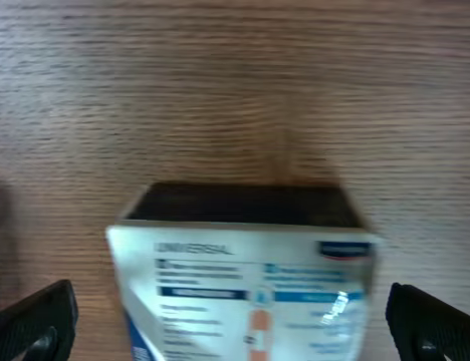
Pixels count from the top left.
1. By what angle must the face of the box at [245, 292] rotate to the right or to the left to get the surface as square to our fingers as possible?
turn it 3 degrees right
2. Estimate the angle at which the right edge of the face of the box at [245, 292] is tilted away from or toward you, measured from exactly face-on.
4 degrees toward
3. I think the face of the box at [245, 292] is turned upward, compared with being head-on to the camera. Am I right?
nope
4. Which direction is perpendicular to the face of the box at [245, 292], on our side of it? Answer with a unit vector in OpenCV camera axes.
(-0.08, 0.31, -0.95)
